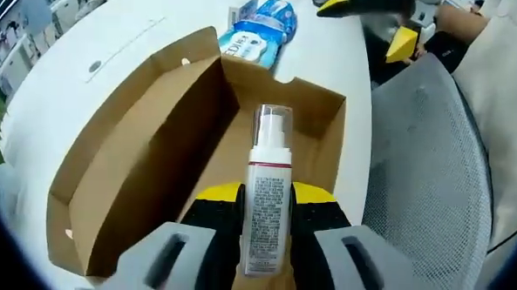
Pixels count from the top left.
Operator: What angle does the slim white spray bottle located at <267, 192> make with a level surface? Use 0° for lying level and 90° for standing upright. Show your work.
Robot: Ends: lower <260, 277>; upper <274, 105>
Axis, upper to lower (right, down, forward): [-0.10, 0.97, -0.24]
Up: [0.08, -0.42, -0.91]
Result: 11°.
